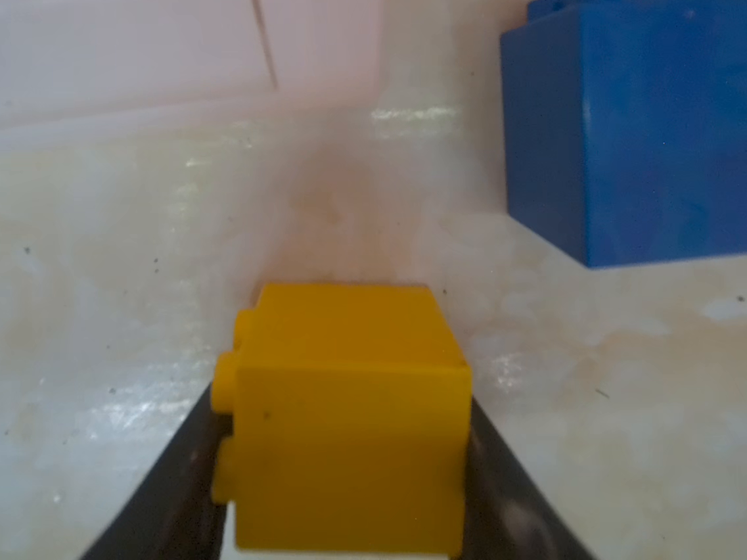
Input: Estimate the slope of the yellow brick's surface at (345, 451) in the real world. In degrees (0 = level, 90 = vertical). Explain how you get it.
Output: Normal (right, down, forward): x=0.11, y=0.32, z=-0.94
Up: x=0.10, y=0.37, z=-0.92
Result: 3°
